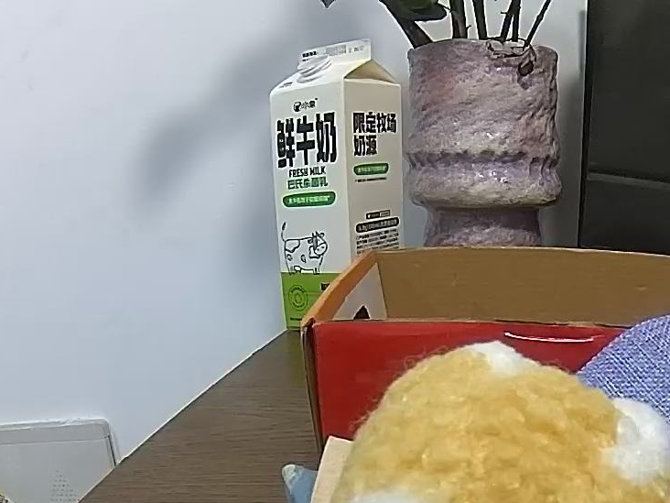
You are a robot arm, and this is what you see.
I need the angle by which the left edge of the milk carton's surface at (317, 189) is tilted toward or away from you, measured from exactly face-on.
40 degrees away.
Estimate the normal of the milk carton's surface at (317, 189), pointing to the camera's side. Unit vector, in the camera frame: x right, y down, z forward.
[-0.63, 0.14, -0.77]
